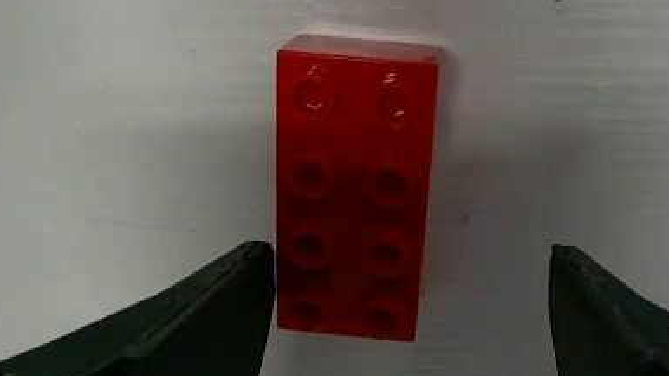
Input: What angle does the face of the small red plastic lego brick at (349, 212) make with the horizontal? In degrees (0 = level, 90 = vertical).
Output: 2°
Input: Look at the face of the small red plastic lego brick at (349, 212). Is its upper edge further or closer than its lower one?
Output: closer
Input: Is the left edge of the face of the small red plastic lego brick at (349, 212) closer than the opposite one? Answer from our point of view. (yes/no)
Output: no
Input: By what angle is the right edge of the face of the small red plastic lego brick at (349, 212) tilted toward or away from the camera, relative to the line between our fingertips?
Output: toward by 1°
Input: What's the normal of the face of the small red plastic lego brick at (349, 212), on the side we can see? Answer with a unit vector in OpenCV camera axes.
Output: (-0.16, 0.37, -0.91)
